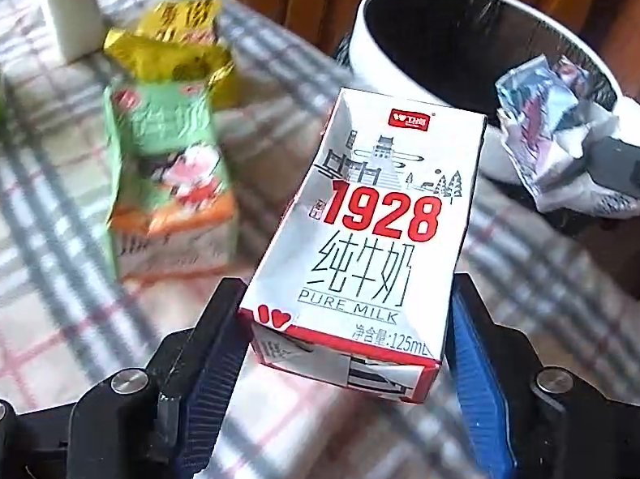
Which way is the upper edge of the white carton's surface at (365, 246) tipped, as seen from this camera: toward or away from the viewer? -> away from the viewer
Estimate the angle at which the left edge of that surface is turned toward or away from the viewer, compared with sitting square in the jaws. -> away from the viewer by 3°
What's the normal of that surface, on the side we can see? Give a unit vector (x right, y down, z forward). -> [-0.07, -0.58, -0.81]
